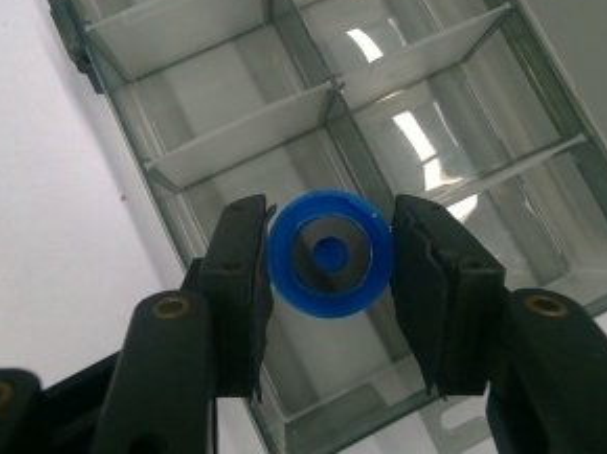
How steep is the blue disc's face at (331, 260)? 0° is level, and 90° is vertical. 6°
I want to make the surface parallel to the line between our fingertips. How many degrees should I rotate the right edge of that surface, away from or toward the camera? Turn it 2° away from the camera
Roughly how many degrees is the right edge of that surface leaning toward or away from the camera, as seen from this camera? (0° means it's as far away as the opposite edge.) 4° away
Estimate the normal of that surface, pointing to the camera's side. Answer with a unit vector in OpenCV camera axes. [0.00, 0.03, -1.00]
